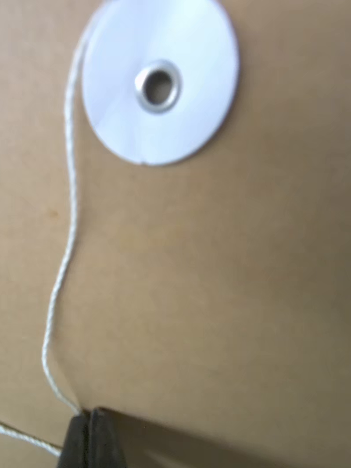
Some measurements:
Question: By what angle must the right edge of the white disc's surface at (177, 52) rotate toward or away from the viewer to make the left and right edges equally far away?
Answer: turn it away from the viewer by 2°

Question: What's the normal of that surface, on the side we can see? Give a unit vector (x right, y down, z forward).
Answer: x=-0.02, y=0.26, z=-0.97

